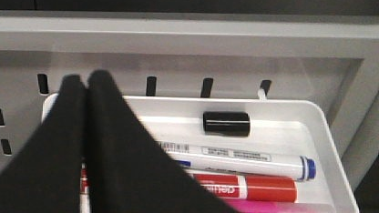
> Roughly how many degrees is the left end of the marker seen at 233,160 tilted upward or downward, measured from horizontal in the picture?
6 degrees upward.
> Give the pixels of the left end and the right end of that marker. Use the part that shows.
159,152 and 315,169
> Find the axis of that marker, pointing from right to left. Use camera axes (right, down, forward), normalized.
x=-1.00, y=-0.05, z=-0.03
